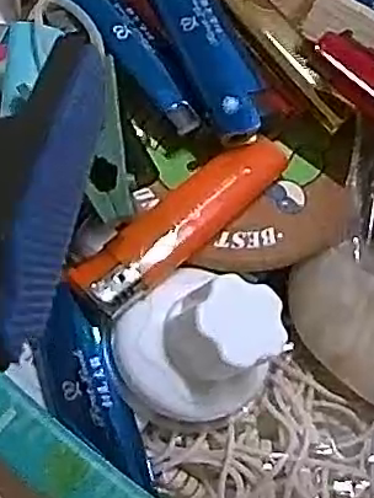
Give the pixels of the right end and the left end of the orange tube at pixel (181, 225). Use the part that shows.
(280, 145) and (81, 300)
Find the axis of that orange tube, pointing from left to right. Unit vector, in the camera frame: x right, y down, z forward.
(0.71, -0.60, 0.37)
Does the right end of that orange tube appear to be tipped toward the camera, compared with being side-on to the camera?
no
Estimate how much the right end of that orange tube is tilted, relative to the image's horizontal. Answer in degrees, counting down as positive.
-38
